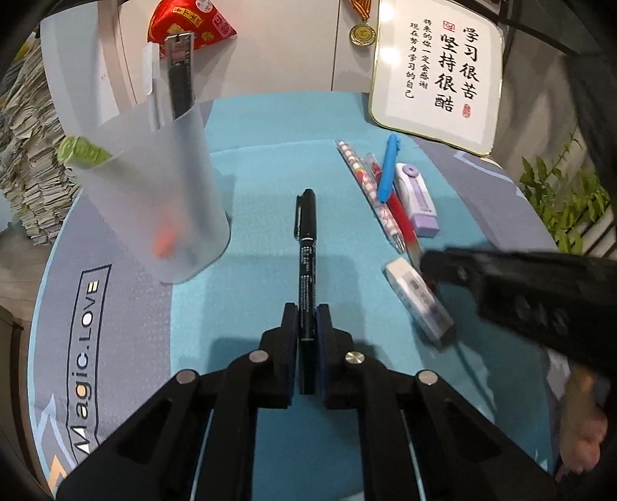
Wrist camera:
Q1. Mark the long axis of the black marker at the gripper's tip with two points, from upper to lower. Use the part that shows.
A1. 307,188 and 307,394

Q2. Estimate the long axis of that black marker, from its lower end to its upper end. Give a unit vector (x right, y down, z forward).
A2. [0.00, -0.83, 0.55]

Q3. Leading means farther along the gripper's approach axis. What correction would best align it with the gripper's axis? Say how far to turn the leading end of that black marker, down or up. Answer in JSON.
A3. {"turn": "down", "degrees": 41}

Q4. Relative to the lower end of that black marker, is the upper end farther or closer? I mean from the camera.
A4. Farther

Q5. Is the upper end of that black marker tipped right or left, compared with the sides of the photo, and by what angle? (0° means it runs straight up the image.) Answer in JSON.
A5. {"direction": "none", "degrees": 0}

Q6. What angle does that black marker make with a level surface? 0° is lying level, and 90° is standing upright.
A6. 1°

